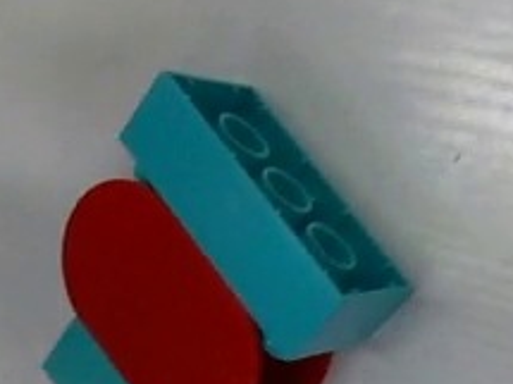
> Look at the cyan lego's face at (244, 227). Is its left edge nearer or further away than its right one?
further away
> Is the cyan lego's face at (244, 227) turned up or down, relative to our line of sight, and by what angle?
1° up
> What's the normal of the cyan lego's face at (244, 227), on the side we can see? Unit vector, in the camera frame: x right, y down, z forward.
(-0.56, -0.05, -0.83)
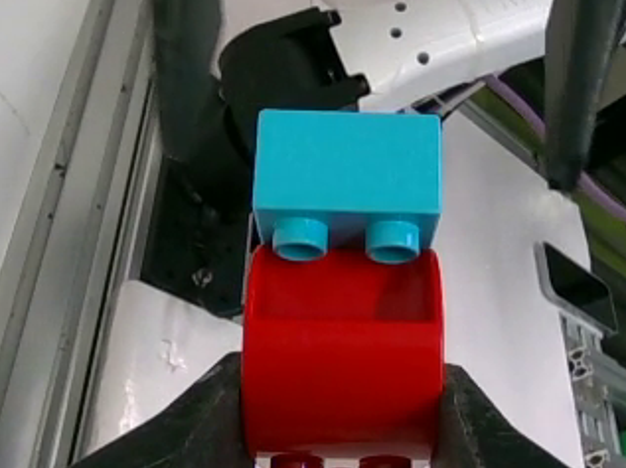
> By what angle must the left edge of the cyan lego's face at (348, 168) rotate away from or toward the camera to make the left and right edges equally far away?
turn it 1° toward the camera
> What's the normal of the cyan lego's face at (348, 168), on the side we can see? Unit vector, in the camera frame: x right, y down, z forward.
(-0.06, -0.23, -0.97)
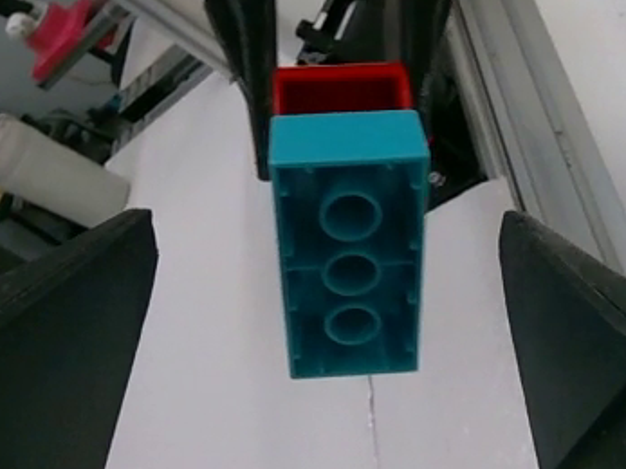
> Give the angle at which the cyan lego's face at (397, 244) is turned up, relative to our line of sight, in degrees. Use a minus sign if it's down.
-36
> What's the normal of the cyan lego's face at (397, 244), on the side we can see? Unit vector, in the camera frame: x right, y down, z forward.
(-0.05, 0.58, -0.82)
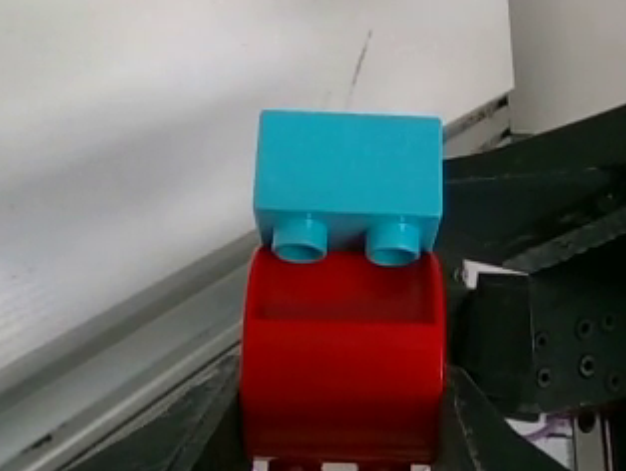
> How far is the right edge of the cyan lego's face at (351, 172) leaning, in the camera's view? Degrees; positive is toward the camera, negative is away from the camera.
1
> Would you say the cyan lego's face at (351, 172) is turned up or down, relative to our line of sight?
up
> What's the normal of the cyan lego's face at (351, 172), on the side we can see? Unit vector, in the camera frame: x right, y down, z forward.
(-0.06, -0.37, -0.93)
